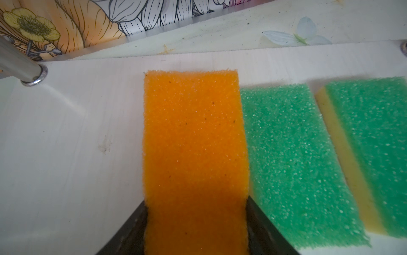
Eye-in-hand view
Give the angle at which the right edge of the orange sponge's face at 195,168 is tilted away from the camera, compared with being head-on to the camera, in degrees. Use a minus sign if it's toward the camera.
3
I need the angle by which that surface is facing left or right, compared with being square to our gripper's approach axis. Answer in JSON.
{"direction": "right", "degrees": 5}
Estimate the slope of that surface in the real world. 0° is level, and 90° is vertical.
10 degrees
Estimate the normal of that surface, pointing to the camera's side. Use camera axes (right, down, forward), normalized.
(0.10, -0.23, -0.97)
